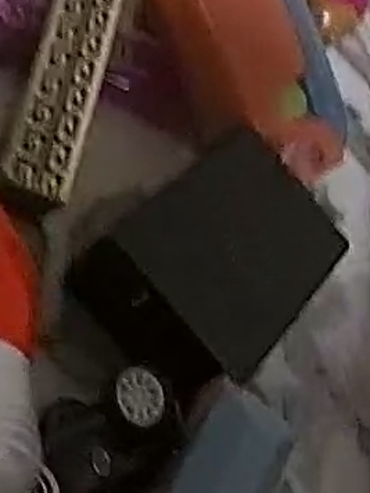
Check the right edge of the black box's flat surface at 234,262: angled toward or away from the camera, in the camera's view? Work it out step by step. Normal (right, down, forward): [0.47, -0.38, -0.80]
Result: away from the camera
